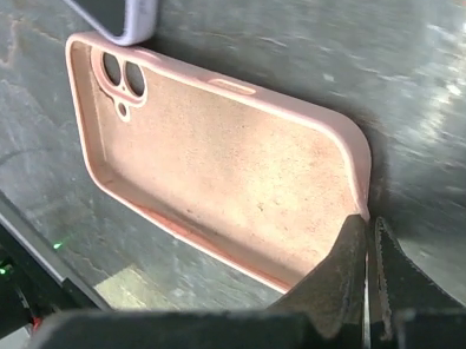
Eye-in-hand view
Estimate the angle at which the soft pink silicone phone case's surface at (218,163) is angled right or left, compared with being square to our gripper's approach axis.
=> 34° left
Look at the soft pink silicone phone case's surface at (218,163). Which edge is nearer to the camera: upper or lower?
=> Upper
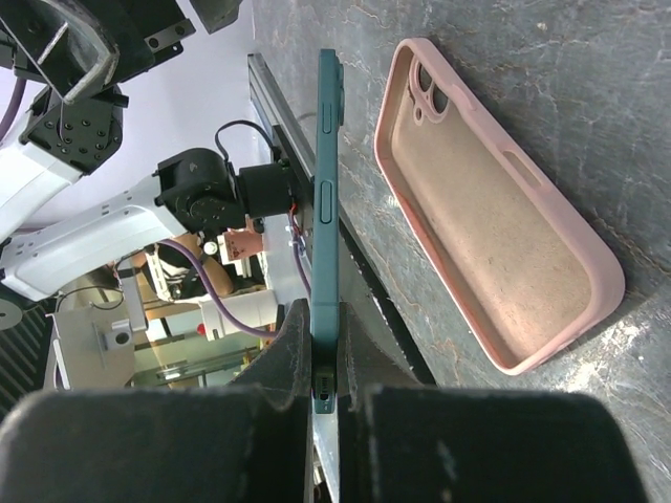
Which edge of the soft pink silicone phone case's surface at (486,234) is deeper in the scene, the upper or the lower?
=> Lower
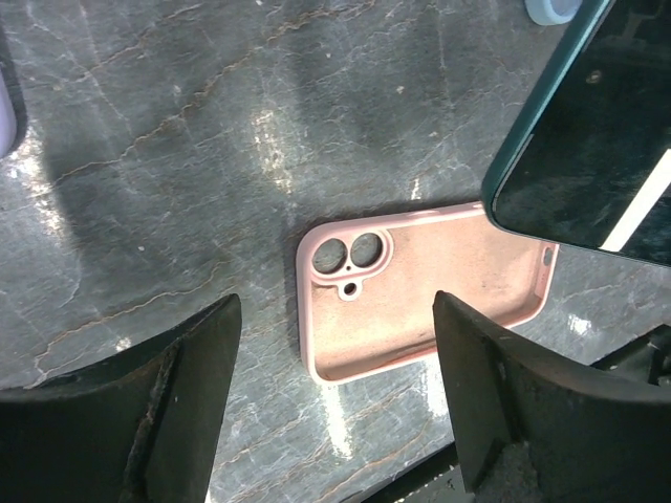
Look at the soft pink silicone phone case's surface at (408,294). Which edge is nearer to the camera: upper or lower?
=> Upper
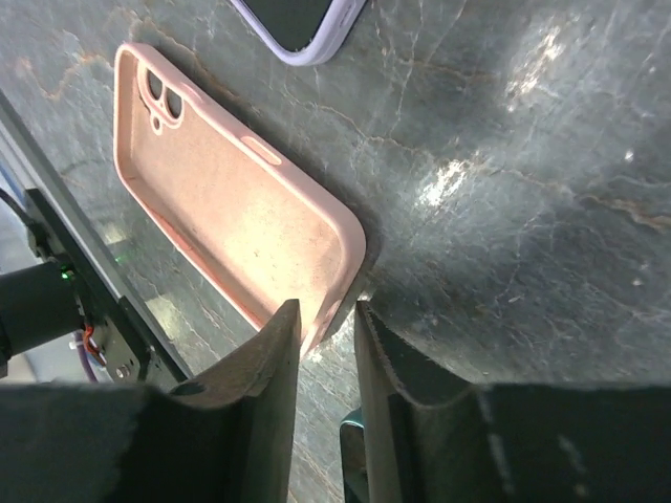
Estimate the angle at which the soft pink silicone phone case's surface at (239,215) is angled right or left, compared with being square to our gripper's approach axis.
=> 42° left
